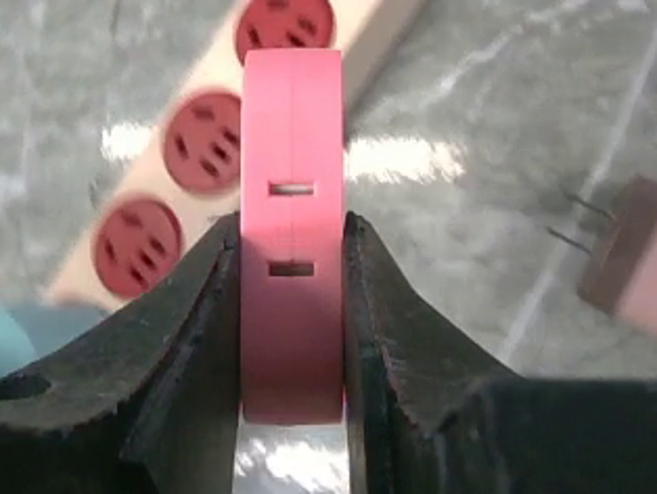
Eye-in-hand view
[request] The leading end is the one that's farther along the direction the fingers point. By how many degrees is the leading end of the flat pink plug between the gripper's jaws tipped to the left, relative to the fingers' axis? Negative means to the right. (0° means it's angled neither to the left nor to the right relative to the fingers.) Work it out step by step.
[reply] Ends: upper 294,48; lower 291,423
Axis, lower to upper (right, down, forward): [0.00, -1.00, 0.00]
Fingers: [0.00, -0.84, 0.53]
Result: 0
